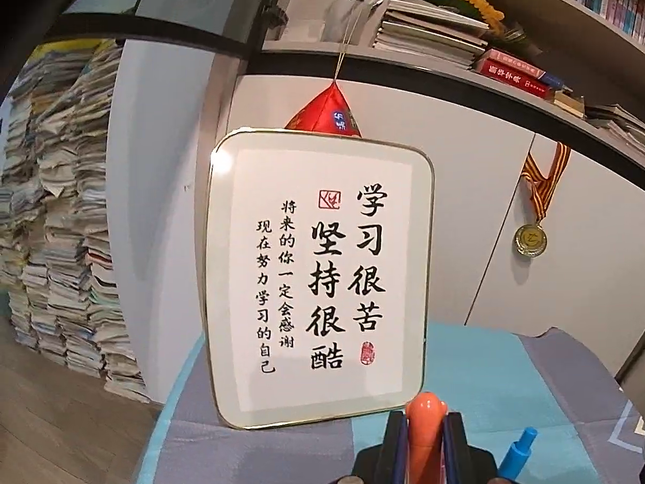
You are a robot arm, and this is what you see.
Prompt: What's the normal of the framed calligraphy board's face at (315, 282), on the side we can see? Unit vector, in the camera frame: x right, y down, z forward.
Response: x=0.20, y=-0.06, z=-0.98

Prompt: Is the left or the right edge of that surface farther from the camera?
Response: right

